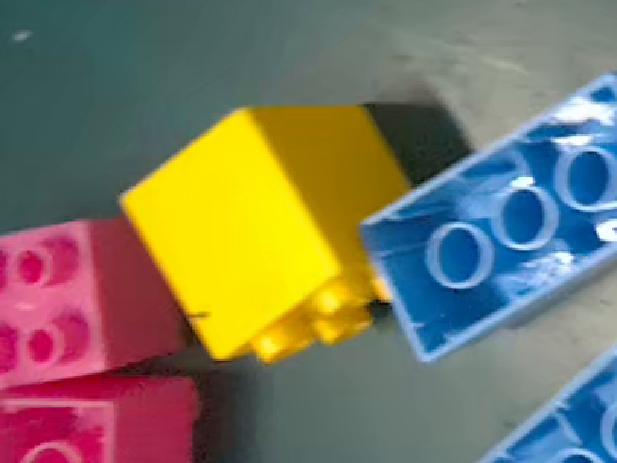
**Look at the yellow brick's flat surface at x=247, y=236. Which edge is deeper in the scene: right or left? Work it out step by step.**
Normal (right, down, forward): x=-0.65, y=0.11, z=-0.75
Result: The left edge

